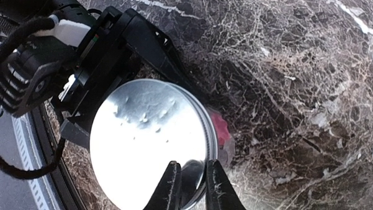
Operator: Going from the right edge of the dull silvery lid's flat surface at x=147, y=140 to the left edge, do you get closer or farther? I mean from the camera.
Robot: farther
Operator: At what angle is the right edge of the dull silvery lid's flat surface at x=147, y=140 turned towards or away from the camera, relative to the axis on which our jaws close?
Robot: towards by 23 degrees
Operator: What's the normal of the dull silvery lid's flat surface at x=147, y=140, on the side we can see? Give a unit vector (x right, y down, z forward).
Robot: x=-0.43, y=-0.15, z=-0.89
